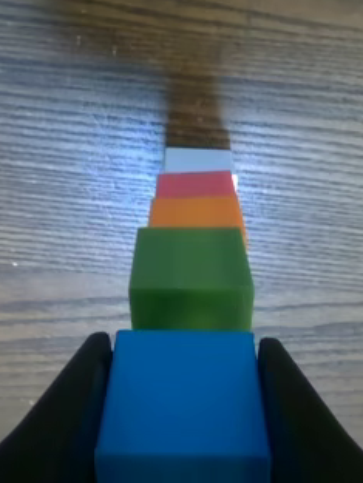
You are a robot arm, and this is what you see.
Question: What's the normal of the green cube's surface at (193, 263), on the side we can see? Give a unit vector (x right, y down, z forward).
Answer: x=-0.05, y=-0.76, z=-0.65

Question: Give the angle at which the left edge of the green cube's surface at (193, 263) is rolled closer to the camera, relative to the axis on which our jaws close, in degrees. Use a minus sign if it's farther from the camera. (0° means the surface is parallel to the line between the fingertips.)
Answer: 0

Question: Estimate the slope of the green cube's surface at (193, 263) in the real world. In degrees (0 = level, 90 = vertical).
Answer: 79 degrees

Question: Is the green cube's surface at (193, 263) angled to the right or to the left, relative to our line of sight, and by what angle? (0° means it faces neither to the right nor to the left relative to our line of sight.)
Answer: 3 degrees left

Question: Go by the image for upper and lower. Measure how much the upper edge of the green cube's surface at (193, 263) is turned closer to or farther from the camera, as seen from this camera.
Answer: 47 degrees farther

